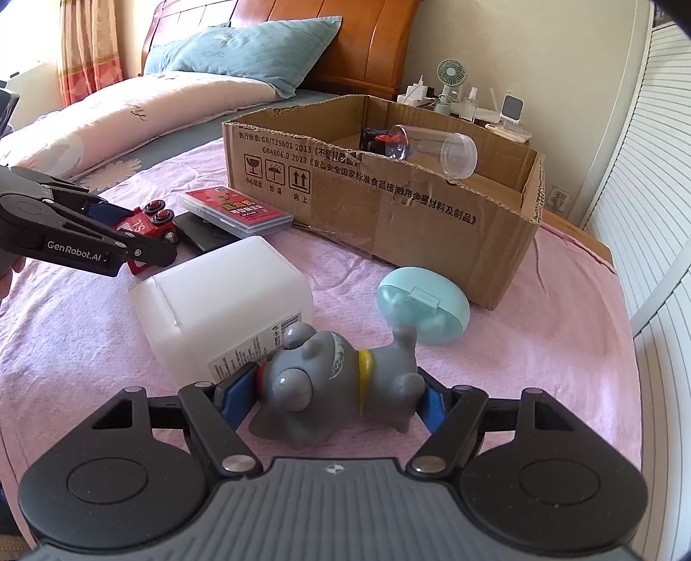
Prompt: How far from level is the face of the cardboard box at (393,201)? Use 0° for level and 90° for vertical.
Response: 90 degrees.

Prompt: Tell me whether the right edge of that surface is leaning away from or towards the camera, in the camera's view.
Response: Towards the camera.

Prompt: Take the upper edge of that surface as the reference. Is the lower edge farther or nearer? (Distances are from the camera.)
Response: Farther.

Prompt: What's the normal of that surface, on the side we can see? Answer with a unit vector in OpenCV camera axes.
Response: x=-0.52, y=0.54, z=-0.67

